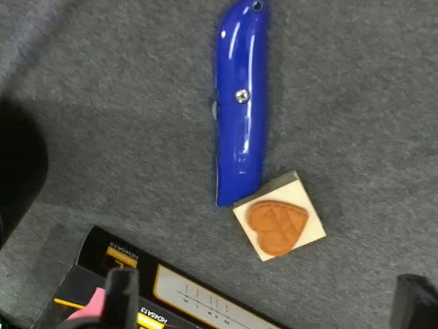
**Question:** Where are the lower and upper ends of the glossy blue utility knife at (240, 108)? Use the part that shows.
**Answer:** (239, 206) and (241, 0)

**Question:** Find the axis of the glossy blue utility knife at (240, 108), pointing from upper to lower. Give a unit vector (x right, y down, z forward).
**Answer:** [0.02, 0.92, 0.40]

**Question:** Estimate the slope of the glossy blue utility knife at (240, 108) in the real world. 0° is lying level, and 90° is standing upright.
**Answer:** 1°.

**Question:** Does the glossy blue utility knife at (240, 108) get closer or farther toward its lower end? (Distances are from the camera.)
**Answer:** Farther.

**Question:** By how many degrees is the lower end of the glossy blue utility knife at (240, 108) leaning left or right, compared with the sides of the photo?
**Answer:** Left by 1°.

